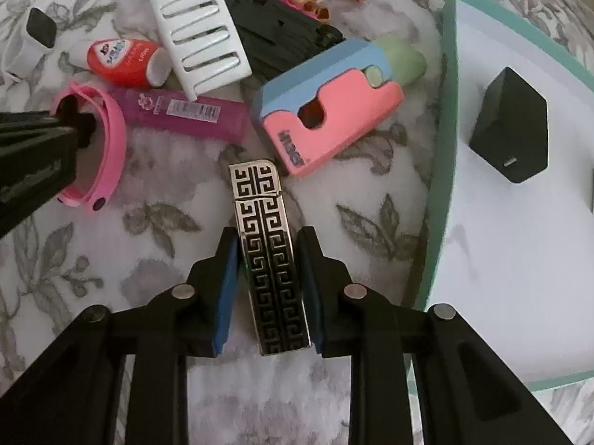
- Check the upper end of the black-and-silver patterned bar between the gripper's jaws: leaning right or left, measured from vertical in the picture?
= Left
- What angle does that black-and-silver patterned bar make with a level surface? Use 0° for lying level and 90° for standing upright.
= 1 degree
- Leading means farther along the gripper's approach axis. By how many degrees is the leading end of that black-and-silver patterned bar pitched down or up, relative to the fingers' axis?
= 57 degrees up
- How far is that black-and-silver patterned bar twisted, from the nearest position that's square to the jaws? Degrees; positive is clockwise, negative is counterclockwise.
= -13
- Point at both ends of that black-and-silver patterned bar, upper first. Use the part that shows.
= <250, 161> and <288, 352>
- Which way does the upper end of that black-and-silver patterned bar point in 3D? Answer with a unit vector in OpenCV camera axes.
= x=-0.21, y=-0.97, z=0.08
